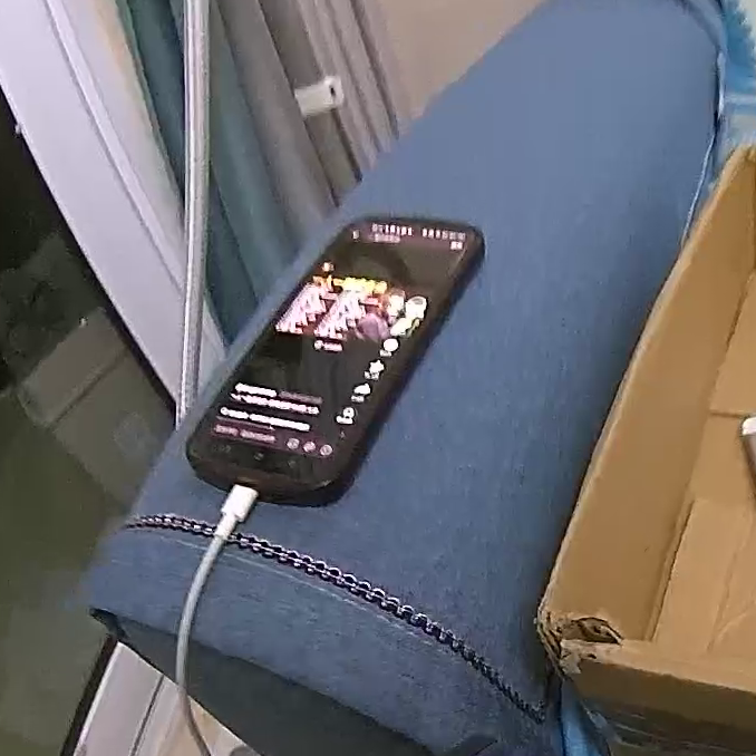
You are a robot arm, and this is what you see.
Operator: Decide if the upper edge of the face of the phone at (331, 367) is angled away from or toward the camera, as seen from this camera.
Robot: away
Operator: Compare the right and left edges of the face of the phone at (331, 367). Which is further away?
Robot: left
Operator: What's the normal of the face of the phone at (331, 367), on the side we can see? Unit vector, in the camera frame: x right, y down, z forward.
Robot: [-0.21, -0.70, -0.68]
